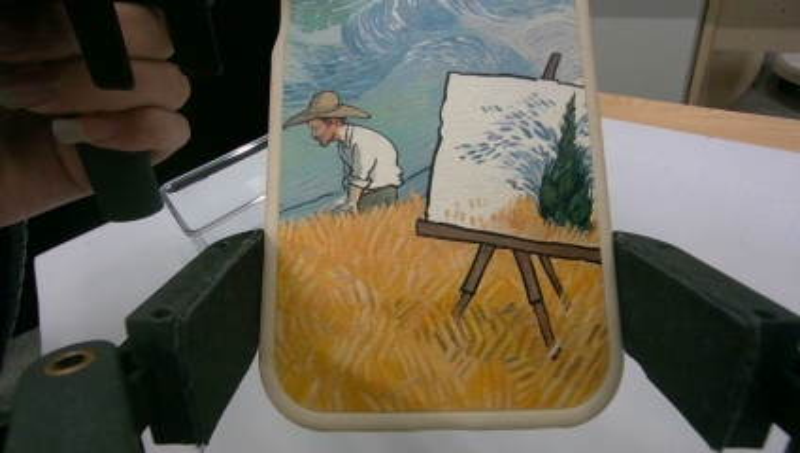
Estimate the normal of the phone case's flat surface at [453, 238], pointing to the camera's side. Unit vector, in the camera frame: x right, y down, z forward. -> [-0.01, -0.12, -0.99]
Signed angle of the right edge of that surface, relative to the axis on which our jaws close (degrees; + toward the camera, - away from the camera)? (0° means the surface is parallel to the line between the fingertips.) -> 1
